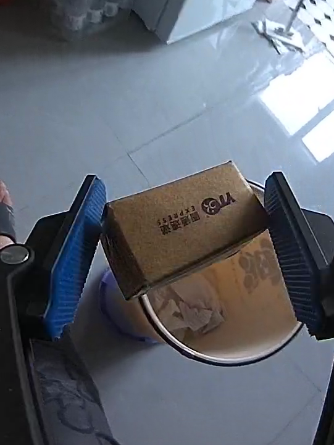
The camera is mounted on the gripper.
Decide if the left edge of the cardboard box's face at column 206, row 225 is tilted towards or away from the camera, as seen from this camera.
Towards
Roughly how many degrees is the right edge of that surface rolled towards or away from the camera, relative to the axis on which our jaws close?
Away by 10°
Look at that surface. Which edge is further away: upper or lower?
Upper
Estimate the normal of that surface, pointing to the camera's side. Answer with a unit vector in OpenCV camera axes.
[0.16, -0.47, -0.87]
